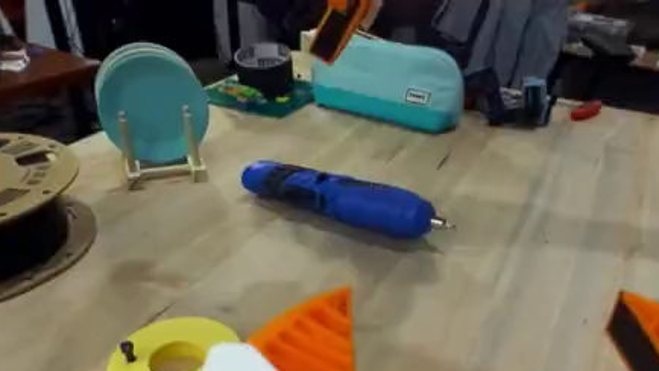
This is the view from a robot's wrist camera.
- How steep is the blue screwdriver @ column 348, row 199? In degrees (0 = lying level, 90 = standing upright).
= 1°
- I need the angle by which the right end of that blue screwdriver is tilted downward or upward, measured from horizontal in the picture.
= down by 15°
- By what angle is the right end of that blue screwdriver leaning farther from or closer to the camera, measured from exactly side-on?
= closer by 26°
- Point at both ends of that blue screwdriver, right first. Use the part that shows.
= column 451, row 227 and column 243, row 170
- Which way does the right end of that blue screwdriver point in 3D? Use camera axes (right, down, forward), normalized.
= x=0.86, y=0.22, z=-0.45
